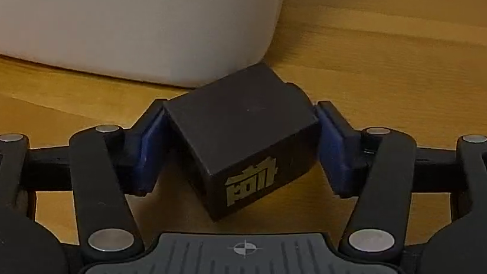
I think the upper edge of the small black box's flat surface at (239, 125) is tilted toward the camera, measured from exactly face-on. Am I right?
No.
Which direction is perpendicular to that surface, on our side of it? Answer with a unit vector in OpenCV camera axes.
x=-0.01, y=-0.56, z=-0.83
